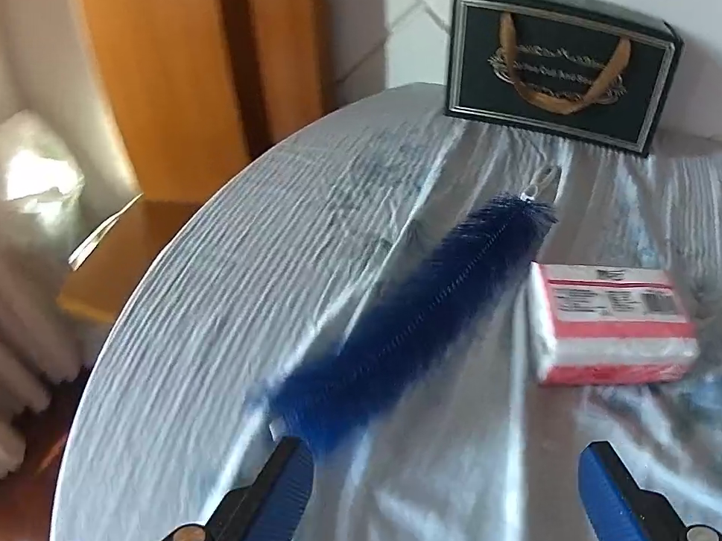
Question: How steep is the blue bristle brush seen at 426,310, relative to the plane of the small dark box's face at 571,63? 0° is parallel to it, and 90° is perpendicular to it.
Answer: 66 deg

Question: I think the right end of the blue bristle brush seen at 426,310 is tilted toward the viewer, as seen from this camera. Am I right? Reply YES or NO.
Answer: NO

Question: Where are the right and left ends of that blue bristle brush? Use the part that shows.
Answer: 566,178 and 288,444

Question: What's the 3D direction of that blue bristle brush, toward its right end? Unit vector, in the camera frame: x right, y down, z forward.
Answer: (0.70, -0.57, 0.43)

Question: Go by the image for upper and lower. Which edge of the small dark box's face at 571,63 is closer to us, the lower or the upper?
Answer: upper

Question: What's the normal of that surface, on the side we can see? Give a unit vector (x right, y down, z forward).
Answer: (-0.35, 0.69, -0.63)

